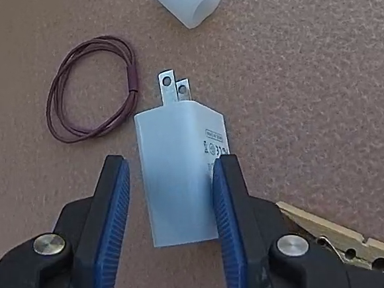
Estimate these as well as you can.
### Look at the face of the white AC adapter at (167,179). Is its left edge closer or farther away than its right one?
farther away

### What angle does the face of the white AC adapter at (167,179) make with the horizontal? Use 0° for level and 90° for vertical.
4 degrees

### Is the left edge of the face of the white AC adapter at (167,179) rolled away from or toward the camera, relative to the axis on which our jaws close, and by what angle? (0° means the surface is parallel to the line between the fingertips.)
30 degrees away from the camera

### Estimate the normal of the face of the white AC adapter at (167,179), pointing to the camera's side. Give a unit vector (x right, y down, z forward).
(-0.45, -0.09, -0.89)

